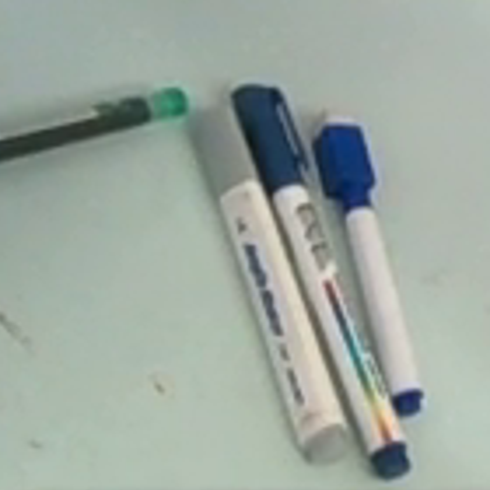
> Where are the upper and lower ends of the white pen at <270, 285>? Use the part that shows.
<209, 109> and <330, 458>
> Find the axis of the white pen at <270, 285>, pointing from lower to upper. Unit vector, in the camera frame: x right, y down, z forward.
(-0.27, -0.82, 0.50)
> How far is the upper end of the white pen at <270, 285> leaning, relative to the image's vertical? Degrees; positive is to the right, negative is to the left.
-19
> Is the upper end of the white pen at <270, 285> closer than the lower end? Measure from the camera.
No
